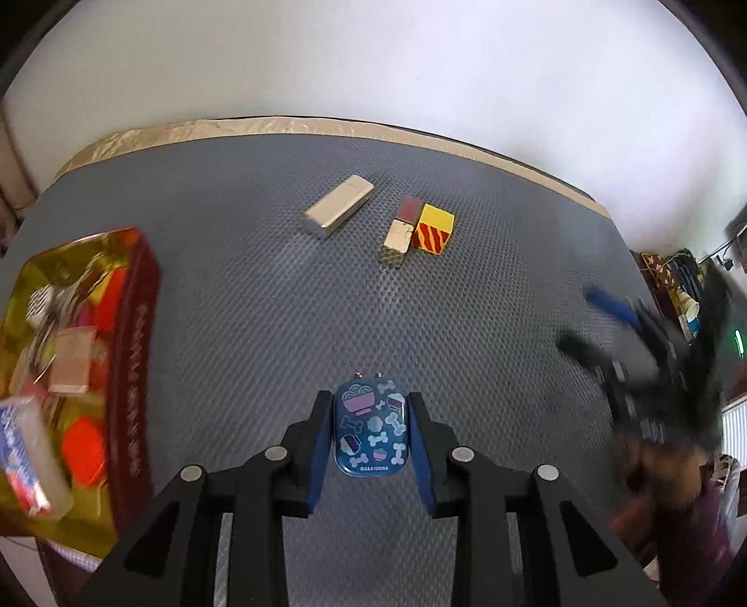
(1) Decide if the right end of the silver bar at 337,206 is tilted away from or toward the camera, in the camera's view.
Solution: away
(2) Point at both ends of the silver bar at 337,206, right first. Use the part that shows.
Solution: 368,180 and 306,233
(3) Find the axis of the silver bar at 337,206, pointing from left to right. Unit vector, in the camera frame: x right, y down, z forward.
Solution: (0.52, -0.70, 0.49)
